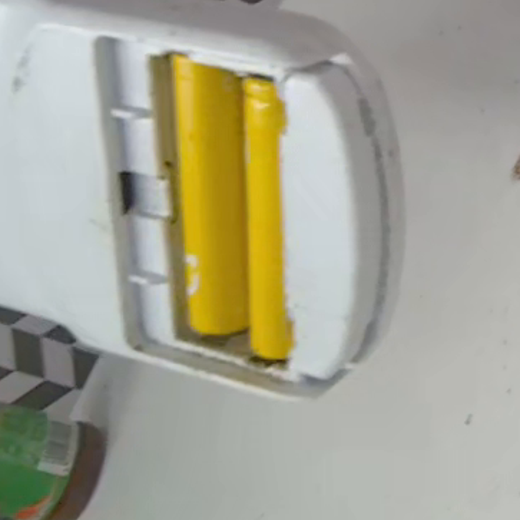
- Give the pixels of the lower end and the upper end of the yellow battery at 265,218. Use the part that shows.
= 268,363 and 261,77
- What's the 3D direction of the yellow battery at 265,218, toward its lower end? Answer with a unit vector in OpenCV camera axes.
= [0.04, 0.92, 0.39]
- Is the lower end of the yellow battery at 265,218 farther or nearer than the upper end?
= Farther
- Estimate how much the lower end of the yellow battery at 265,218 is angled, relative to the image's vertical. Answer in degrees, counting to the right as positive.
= 1
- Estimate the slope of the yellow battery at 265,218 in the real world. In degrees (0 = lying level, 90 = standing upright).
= 32 degrees
